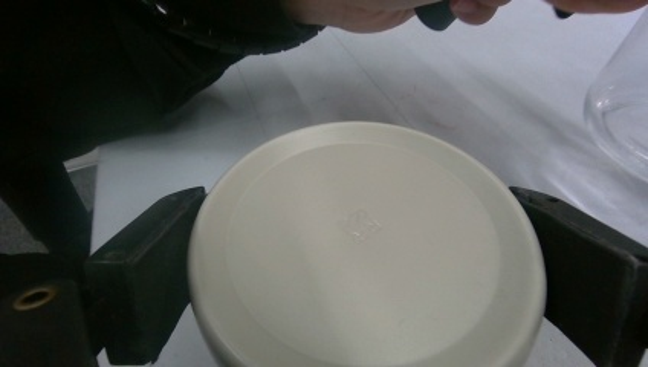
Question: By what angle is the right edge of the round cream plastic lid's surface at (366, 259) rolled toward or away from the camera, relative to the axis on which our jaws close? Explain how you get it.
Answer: Normal (right, down, forward): (-0.02, -0.63, -0.78)
Line between the fingertips: (1.00, 0.01, 0.01)
Result: Toward by 2 degrees.

